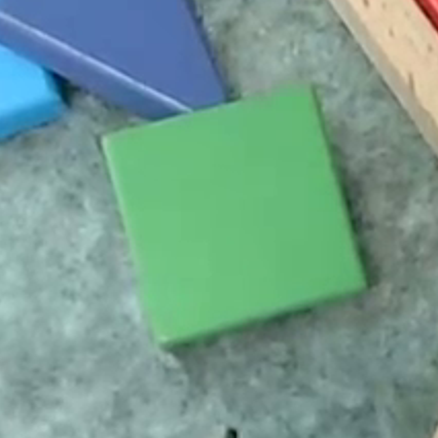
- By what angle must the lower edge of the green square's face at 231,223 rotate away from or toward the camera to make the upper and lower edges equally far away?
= Turn it 12° away from the camera
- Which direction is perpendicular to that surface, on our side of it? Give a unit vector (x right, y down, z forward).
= (-0.09, -0.21, -0.97)
